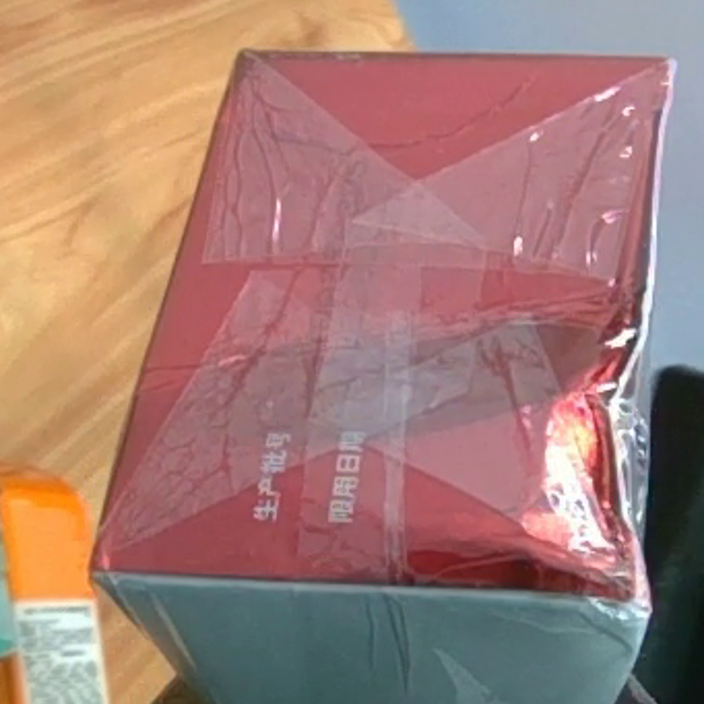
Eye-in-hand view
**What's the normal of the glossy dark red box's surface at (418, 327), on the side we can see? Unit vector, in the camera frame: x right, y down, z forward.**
[-0.12, -0.60, -0.79]

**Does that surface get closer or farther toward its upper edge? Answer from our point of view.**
Farther

